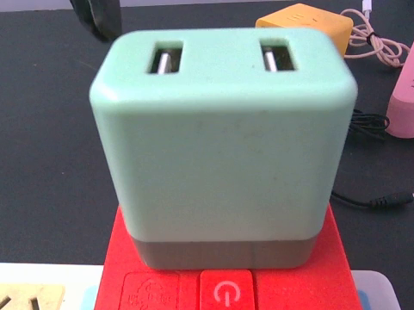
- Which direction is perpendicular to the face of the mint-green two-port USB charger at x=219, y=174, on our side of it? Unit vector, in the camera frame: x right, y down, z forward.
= (-0.01, 0.60, -0.80)
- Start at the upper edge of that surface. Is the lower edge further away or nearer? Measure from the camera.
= Further away.
